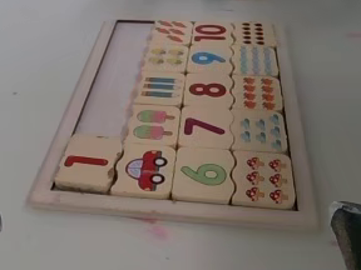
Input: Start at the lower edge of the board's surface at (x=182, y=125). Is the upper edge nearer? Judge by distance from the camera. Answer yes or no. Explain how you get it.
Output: Normal (right, down, forward): (0.04, -0.79, -0.61)
Result: No
